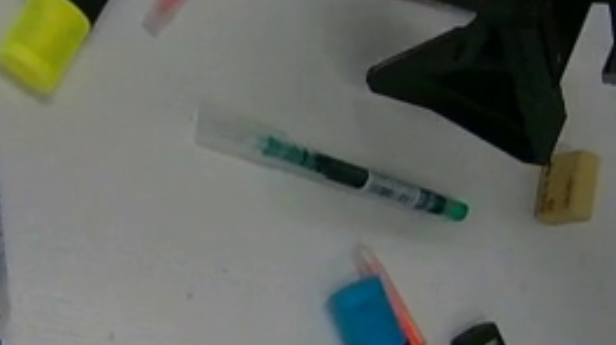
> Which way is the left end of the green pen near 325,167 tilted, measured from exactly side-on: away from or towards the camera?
Towards the camera.
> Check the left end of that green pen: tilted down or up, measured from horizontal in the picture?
Up.
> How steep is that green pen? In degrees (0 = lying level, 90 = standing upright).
4 degrees.
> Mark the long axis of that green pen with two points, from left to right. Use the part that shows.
193,124 and 467,214
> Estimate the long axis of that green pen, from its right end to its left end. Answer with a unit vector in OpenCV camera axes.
(-0.82, -0.29, -0.48)
